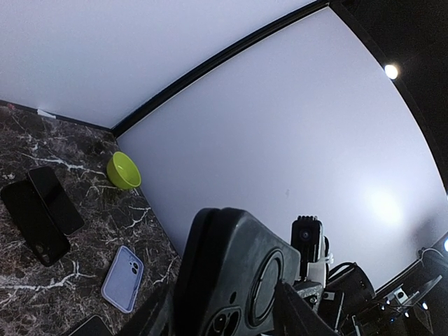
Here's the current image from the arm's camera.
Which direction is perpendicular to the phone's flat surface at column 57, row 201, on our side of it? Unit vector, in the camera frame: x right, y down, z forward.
x=0.83, y=-0.55, z=-0.11
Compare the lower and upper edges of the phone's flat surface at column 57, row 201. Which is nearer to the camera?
lower
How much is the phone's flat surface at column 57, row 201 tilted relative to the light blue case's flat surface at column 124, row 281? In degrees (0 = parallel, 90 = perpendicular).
2 degrees
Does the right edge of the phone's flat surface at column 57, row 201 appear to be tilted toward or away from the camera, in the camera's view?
away
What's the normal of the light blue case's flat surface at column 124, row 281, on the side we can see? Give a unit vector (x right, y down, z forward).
x=0.84, y=-0.53, z=-0.12
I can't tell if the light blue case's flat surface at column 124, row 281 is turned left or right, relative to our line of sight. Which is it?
right
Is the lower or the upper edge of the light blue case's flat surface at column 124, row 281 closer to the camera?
lower
